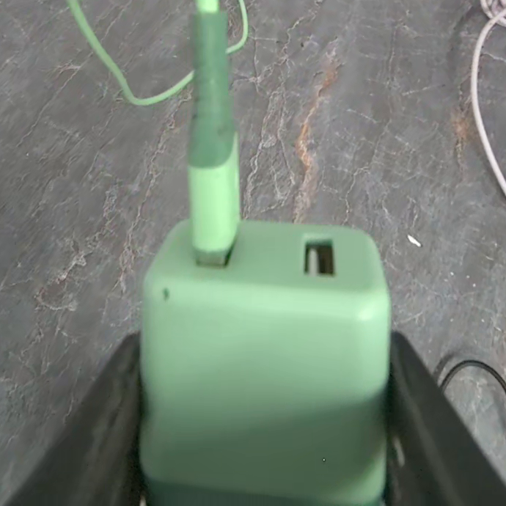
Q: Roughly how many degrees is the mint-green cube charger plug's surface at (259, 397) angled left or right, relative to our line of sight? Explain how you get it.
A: Normal (right, down, forward): (-0.11, 0.44, -0.89)
Result: 7 deg left
